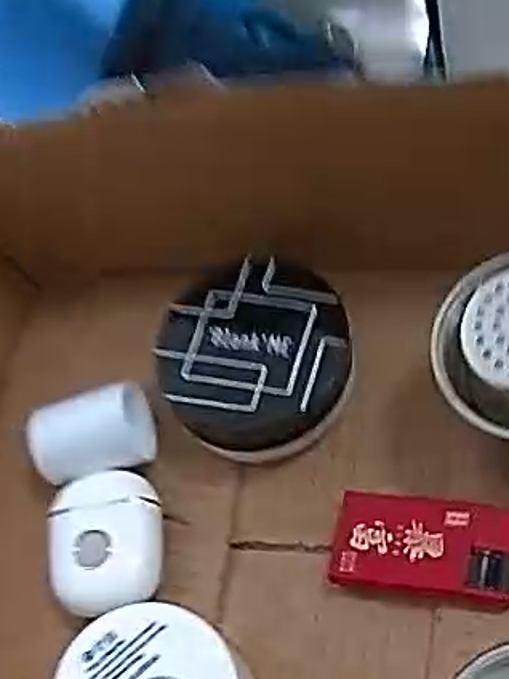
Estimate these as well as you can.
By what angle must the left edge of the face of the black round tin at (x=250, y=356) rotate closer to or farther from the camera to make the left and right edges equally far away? Turn it 15° closer to the camera.
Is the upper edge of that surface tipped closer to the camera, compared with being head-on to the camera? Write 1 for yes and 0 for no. 0
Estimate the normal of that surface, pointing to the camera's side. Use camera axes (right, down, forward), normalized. (-0.23, -0.45, -0.86)
